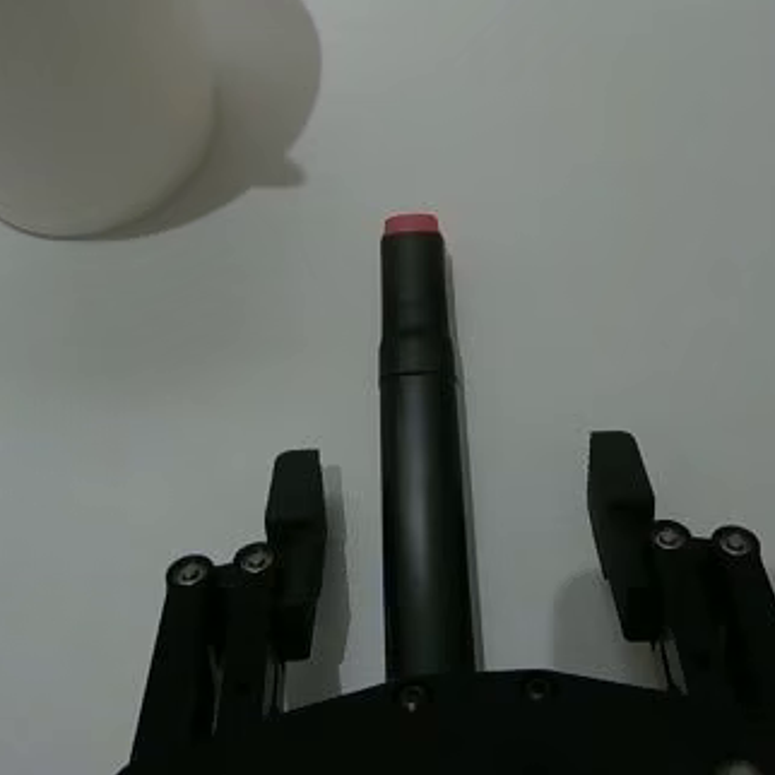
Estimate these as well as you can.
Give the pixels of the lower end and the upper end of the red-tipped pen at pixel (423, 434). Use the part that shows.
(434, 678) and (413, 214)
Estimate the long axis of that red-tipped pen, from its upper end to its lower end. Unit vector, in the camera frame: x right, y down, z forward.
(0.03, 0.95, -0.31)
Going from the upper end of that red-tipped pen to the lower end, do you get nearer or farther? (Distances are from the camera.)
nearer
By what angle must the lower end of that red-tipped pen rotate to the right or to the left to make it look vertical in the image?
turn it left by 3°
